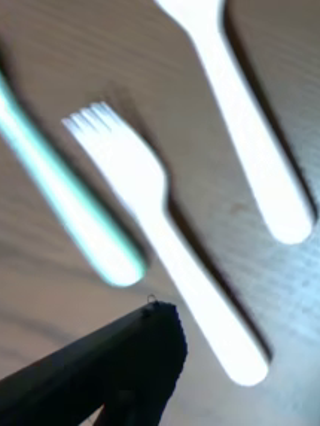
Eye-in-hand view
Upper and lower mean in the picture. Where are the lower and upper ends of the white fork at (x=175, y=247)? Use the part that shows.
(x=255, y=384) and (x=92, y=105)
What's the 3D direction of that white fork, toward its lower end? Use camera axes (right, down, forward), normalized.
(0.48, 0.88, 0.07)
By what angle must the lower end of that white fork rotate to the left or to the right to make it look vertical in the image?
turn it 30° to the left
